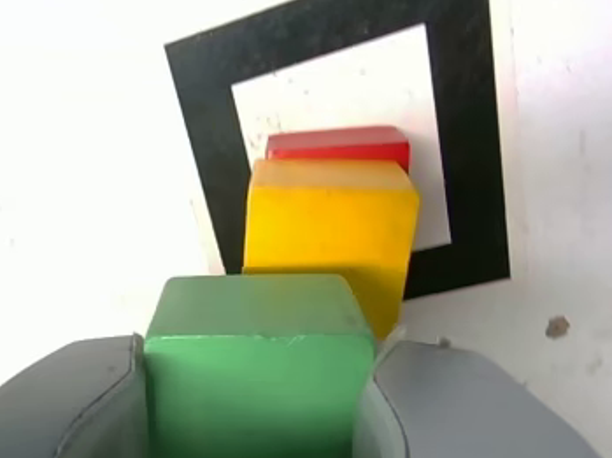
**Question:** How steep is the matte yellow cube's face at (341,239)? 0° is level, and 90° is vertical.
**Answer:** 6 degrees

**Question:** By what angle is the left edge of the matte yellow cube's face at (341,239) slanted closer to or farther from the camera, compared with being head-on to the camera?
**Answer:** 5 degrees closer to the camera

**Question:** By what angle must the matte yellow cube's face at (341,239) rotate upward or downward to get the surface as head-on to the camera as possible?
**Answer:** Turn it 10 degrees upward

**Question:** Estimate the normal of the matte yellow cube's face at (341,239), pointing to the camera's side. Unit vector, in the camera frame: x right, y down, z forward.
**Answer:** [0.03, 0.15, -0.99]

